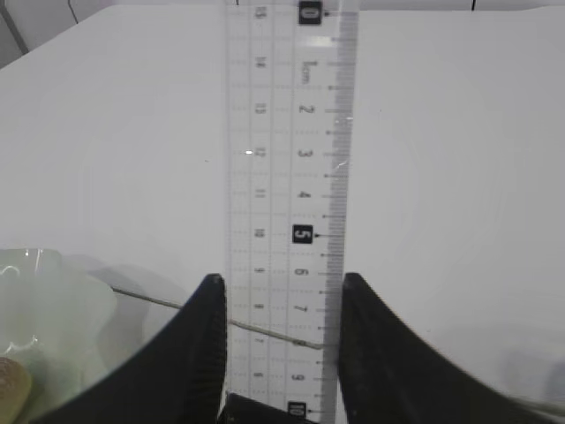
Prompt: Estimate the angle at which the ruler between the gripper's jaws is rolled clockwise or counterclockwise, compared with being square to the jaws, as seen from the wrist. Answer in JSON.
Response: {"direction": "none", "degrees": 0}

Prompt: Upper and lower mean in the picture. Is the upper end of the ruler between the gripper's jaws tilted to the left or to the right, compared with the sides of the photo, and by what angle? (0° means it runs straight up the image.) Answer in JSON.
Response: {"direction": "none", "degrees": 0}

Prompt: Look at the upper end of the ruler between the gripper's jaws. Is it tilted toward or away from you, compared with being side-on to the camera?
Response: Toward.

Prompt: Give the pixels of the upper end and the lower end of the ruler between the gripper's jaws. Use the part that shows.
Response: (286, 1) and (285, 421)

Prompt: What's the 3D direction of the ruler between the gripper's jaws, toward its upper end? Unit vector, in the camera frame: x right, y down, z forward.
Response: x=0.00, y=-0.96, z=-0.27

